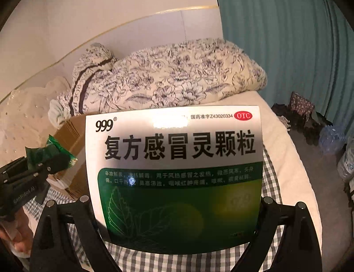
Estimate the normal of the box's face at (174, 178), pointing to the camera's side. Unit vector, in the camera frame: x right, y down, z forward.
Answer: (-0.05, -0.11, -0.99)
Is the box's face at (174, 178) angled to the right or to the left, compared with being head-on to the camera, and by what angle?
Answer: 4° left
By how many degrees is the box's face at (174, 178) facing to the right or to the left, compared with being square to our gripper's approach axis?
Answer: 4° left
